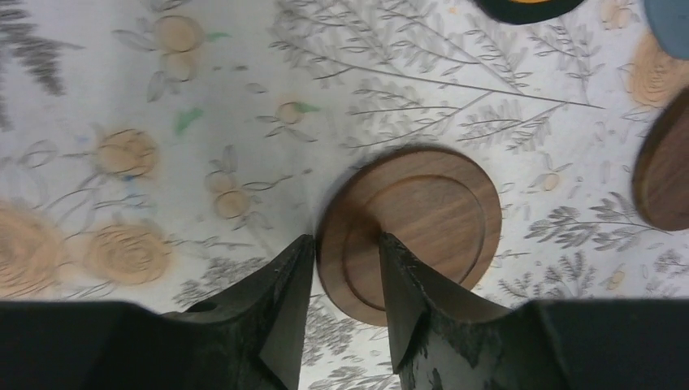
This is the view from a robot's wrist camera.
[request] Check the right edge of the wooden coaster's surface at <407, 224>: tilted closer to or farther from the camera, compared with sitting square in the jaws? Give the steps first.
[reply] Normal (right, down, forward): (0.25, 0.35, -0.90)
Line between the fingertips: (1.00, -0.01, -0.02)
Result: farther from the camera
